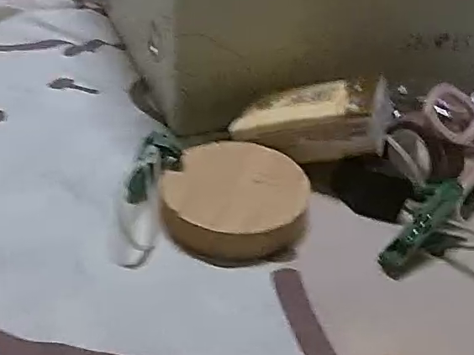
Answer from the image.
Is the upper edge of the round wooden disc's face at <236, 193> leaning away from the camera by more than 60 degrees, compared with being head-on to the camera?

no

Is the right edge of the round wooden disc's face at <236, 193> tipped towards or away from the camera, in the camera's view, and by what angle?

away from the camera by 5 degrees

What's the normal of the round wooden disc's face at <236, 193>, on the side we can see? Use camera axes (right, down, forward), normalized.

(0.05, -0.78, -0.62)

